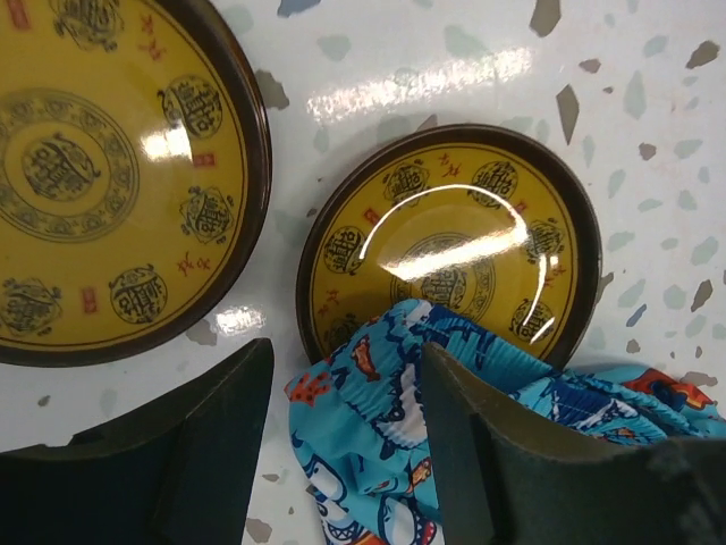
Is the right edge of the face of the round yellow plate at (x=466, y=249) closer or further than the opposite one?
Further
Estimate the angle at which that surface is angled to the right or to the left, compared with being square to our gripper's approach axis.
13 degrees to the right
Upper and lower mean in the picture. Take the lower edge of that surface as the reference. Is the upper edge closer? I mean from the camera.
Yes
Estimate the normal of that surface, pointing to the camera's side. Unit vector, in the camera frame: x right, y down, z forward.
x=0.19, y=0.29, z=-0.94
